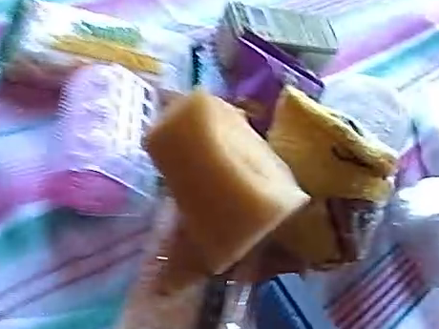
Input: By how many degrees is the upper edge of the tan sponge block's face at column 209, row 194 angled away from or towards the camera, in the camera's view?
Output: 9° towards
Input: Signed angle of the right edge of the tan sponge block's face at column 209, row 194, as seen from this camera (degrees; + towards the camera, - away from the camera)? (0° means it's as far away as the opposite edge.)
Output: 24
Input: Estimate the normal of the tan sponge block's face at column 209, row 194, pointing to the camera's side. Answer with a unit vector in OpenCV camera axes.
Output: (-0.39, 0.11, -0.92)
